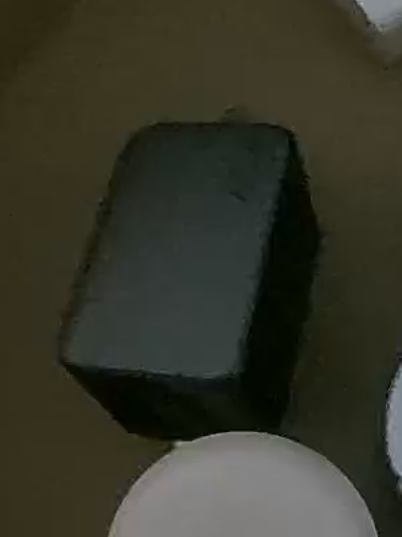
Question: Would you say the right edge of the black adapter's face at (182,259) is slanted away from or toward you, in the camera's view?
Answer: Toward me.

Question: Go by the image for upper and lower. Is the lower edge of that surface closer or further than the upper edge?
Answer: Closer.

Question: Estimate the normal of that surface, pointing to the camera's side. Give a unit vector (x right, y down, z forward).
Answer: x=-0.31, y=-0.47, z=-0.82

